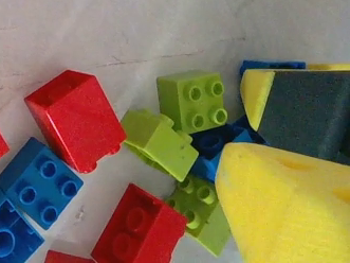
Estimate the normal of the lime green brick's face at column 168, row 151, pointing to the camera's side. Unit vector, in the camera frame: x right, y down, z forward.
[0.62, 0.19, -0.76]

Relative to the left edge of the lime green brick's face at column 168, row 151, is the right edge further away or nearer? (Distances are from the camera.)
Further away.

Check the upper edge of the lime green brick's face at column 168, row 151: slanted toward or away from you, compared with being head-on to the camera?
Toward me.

